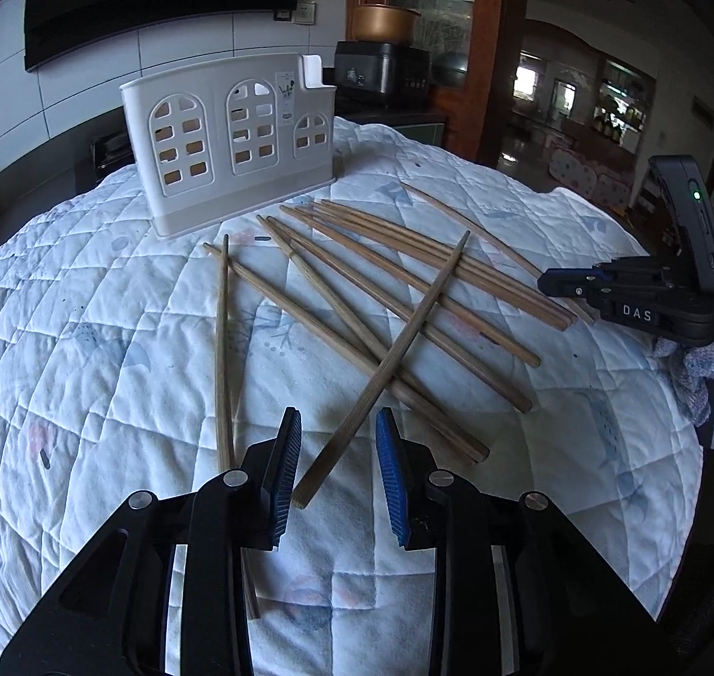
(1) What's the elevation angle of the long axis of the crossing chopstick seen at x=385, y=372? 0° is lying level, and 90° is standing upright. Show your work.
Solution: Ends: upper x=468, y=233; lower x=294, y=505
Axis, lower to upper (right, down, forward): [0.49, -0.63, 0.60]
Up: [0.07, -0.64, -0.77]
Result: 1°
